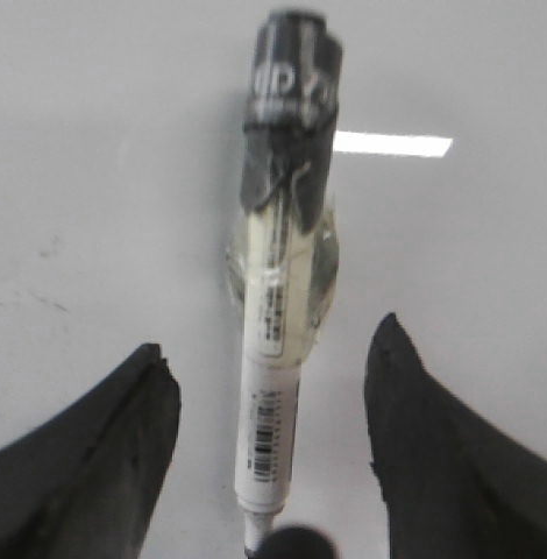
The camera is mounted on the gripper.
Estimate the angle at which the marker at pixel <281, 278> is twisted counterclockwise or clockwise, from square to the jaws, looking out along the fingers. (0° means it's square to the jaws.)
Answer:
Clockwise by 2 degrees.
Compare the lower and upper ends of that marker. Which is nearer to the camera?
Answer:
The upper end.
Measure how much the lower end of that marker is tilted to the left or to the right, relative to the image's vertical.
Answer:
To the left by 5 degrees.
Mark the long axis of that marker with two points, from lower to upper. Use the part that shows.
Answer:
<259, 557> and <302, 11>
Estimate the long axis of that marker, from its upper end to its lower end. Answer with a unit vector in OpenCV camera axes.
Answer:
x=-0.07, y=0.95, z=0.30
